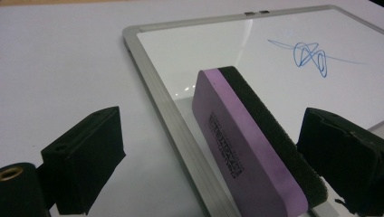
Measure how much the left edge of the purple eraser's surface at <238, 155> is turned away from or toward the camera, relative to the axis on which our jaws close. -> away by 67°
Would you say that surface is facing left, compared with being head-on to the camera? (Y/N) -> Y
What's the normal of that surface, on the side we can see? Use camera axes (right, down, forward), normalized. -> [-0.92, 0.15, -0.37]
